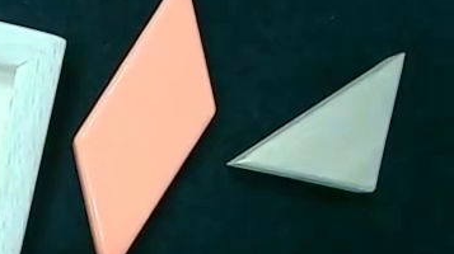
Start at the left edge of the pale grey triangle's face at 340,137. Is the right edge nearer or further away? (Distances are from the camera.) further away
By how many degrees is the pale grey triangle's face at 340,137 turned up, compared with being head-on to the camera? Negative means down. 8
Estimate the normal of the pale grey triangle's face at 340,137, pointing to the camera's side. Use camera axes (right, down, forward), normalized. (0.28, -0.15, -0.95)
